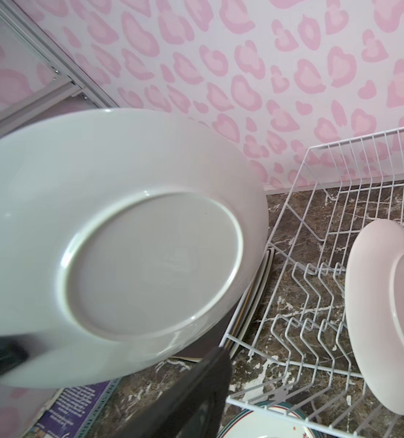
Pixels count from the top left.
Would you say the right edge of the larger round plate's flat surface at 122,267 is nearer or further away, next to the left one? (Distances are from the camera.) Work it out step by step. Normal (right, down, forward): [0.32, 0.34, -0.88]
Result: Further away.
